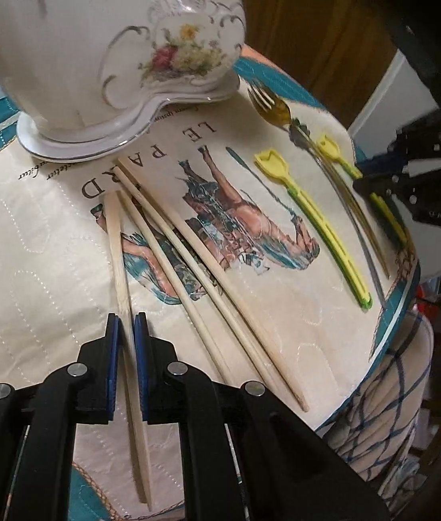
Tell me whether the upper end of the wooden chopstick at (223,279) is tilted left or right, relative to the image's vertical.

Left.

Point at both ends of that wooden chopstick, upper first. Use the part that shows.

(120,156) and (307,411)

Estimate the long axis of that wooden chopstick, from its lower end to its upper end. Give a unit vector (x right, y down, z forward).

[-0.62, -0.78, 0.05]

